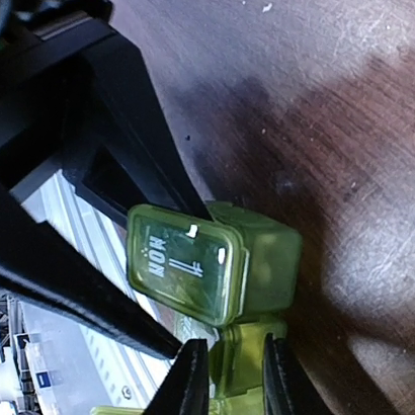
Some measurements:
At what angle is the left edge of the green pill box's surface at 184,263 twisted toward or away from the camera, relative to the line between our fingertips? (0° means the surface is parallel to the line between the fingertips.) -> away from the camera by 31 degrees
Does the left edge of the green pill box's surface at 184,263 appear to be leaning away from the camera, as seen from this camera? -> yes
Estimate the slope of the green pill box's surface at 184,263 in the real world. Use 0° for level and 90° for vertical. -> 15 degrees
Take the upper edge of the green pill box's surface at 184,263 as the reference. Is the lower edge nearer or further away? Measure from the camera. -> further away
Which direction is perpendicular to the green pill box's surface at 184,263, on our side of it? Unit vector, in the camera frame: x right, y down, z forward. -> (-0.58, 0.07, -0.81)
